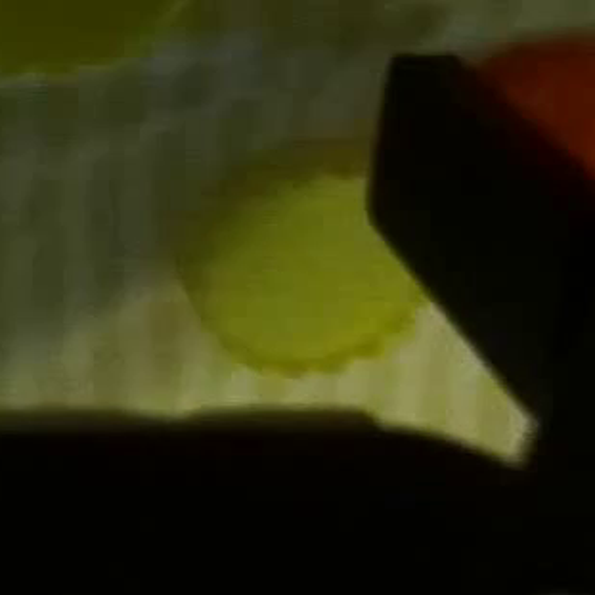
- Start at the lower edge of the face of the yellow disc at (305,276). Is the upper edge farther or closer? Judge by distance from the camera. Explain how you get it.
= Normal (right, down, forward): (0.32, 0.62, -0.72)
Result: Closer
